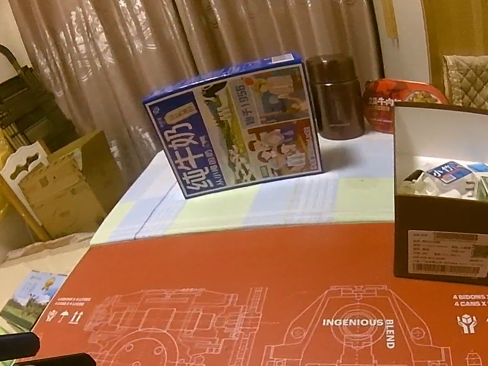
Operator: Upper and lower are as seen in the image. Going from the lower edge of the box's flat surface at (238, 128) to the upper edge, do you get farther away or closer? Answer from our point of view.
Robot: Closer.
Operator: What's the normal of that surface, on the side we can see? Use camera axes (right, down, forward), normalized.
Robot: x=-0.07, y=0.50, z=-0.86
